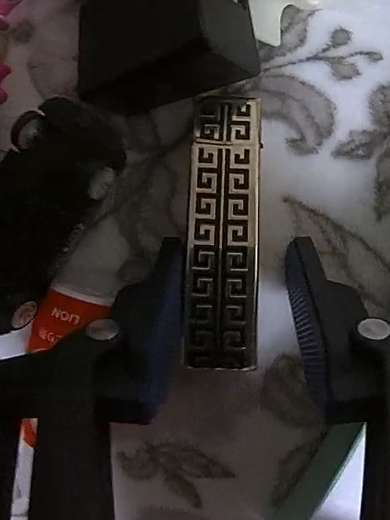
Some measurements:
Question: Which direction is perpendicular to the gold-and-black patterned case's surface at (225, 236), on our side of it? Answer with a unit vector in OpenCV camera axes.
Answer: x=-0.07, y=-0.03, z=-1.00

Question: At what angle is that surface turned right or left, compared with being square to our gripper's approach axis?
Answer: right by 1 degree

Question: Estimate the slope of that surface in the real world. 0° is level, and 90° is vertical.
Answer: 4 degrees

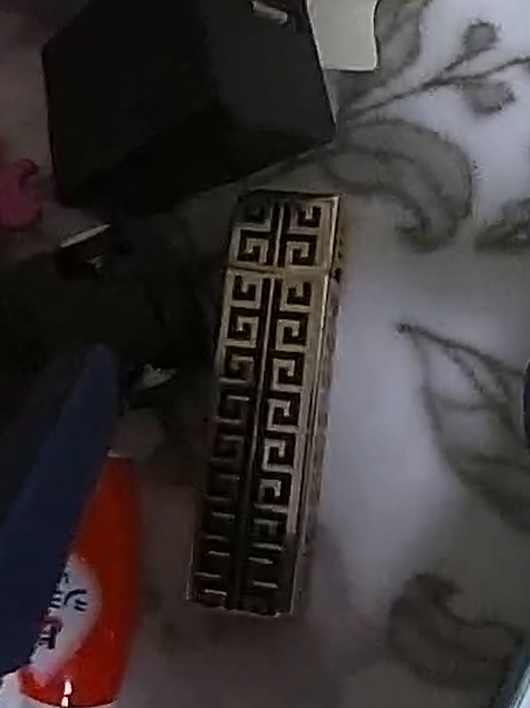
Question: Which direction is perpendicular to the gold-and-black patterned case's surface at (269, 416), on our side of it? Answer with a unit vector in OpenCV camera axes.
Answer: x=-0.20, y=-0.11, z=-0.97

